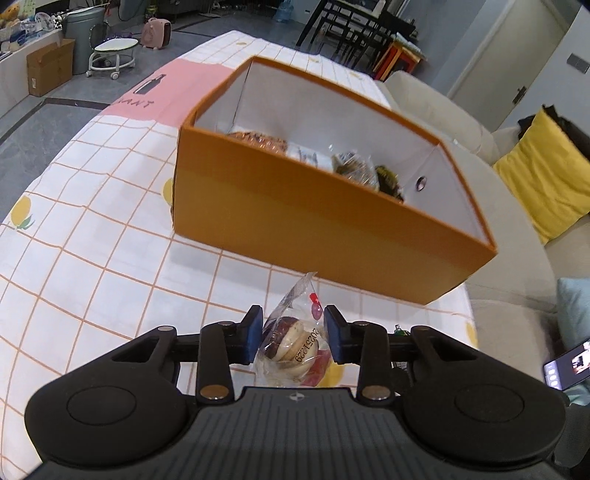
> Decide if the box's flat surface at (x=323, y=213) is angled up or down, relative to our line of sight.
down
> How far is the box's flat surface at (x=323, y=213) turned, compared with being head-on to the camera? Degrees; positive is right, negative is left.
-2
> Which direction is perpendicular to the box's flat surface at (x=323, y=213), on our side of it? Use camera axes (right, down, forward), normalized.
x=-0.09, y=0.76, z=-0.65
